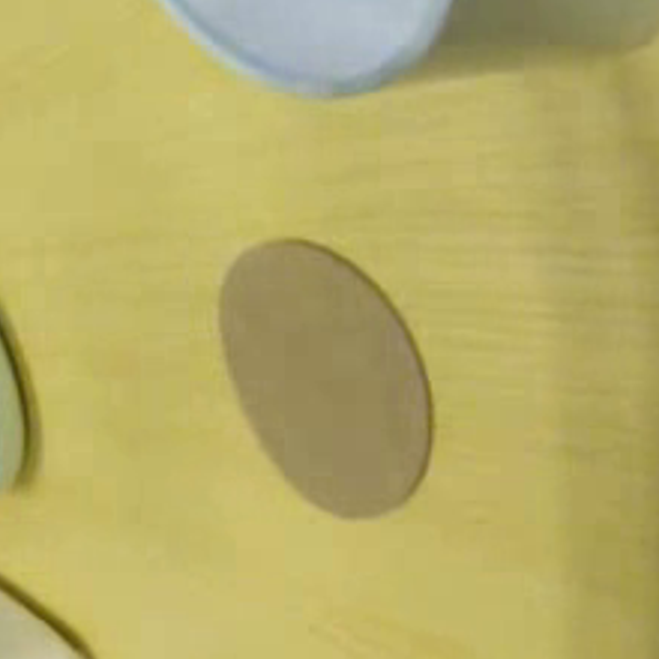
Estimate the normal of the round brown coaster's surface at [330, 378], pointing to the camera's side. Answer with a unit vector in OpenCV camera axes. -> (-0.69, 0.27, -0.67)
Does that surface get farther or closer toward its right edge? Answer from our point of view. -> closer
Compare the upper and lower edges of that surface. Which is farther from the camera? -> lower
